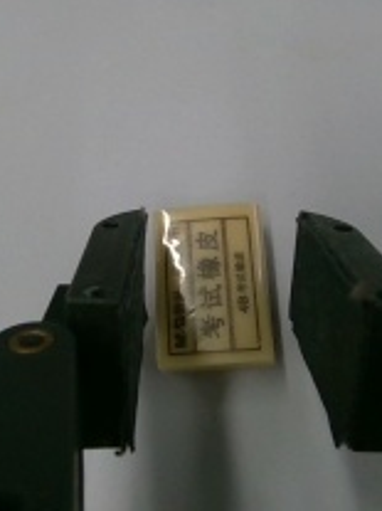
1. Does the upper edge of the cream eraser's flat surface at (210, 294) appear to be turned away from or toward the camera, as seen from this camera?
Away.
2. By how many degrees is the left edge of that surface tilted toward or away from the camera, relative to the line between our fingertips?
Away by 7 deg.
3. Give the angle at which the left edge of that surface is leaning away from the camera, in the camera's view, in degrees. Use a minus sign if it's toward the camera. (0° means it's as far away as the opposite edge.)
3
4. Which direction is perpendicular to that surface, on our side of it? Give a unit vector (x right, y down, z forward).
x=-0.08, y=-0.27, z=-0.96
